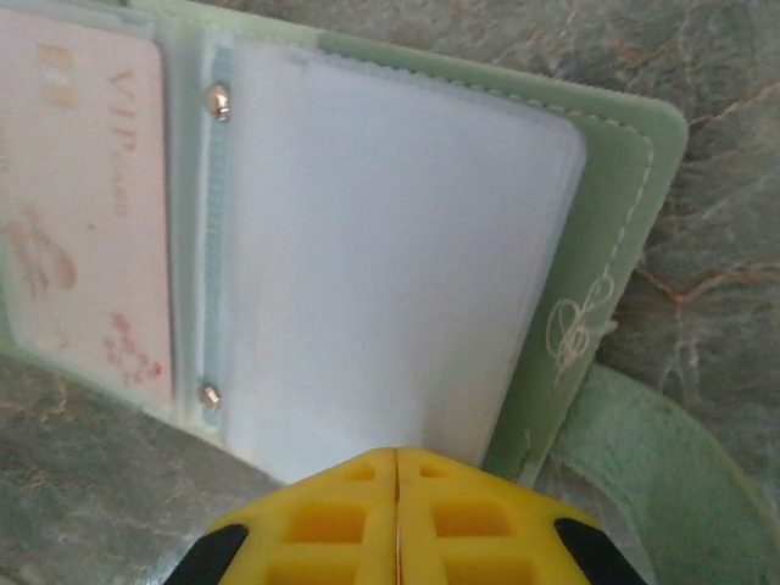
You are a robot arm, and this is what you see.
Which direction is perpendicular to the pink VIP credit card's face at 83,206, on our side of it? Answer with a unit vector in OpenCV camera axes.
(-0.37, 0.34, -0.86)
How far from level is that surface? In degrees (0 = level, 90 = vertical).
2 degrees
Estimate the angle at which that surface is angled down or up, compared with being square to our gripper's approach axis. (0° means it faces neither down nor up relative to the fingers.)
5 degrees up
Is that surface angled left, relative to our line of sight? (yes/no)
yes
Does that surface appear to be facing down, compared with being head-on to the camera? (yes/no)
yes
